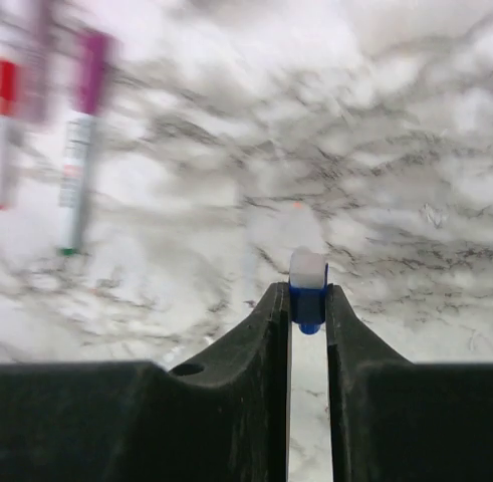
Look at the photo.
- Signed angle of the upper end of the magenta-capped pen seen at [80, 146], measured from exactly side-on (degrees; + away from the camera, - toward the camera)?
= -30
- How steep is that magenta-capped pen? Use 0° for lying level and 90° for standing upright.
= 2 degrees.
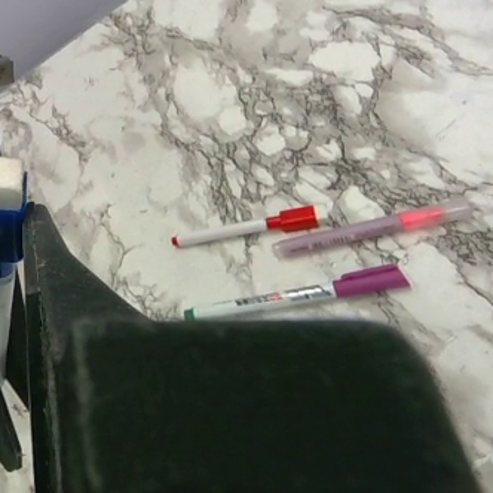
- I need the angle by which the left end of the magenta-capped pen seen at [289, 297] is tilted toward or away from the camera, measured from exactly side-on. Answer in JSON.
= {"direction": "away", "degrees": 7}
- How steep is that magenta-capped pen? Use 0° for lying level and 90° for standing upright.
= 1 degree.
